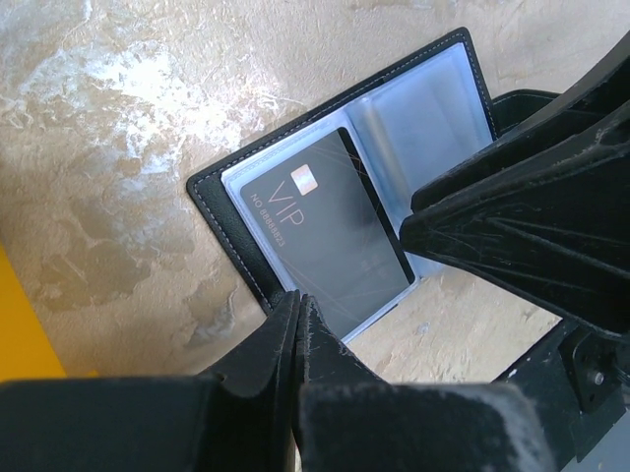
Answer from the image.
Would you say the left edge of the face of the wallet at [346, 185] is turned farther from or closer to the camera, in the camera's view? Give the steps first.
Normal (right, down, forward): (0.40, 0.11, -0.91)
Result: Closer.
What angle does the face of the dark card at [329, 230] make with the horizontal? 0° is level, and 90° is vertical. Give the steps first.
Normal (right, down, forward): (0.40, 0.12, -0.91)
Up: (0.41, 0.16, -0.90)
Result: 3 degrees.
